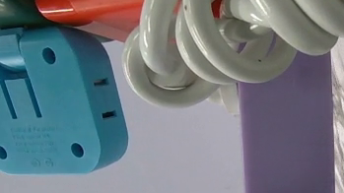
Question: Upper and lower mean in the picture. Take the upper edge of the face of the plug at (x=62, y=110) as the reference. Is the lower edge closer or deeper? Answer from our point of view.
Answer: deeper

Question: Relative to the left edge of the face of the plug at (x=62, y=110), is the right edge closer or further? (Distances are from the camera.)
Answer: closer

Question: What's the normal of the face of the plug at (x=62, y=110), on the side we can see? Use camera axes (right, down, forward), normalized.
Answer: x=-0.52, y=0.18, z=-0.83

